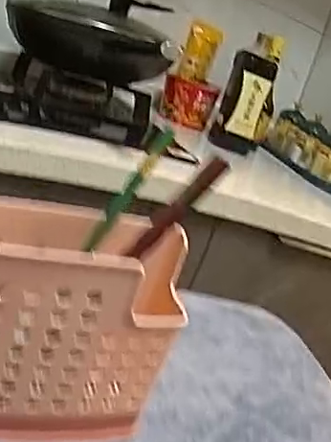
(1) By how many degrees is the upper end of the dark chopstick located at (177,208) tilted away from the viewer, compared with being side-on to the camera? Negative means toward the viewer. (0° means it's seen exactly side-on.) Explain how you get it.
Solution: Ends: upper (223,158); lower (130,258)
Axis, lower to upper (right, down, forward): [0.68, -0.73, -0.11]
Result: -5
